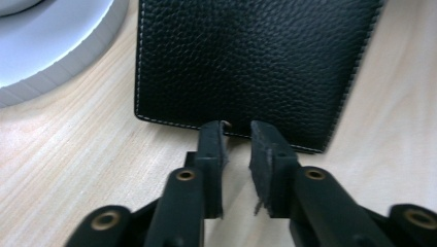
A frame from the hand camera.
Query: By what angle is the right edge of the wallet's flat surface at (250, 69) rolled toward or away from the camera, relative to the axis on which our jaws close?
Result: 5° toward.
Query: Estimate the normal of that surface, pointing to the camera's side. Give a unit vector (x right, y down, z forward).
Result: [-0.08, 0.29, -0.95]
